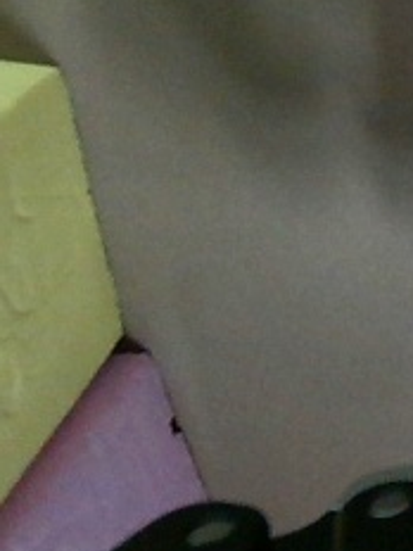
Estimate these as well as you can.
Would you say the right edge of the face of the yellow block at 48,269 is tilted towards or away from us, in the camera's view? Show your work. Normal (right, down, forward): [0.91, 0.12, -0.39]
Result: Away from us.
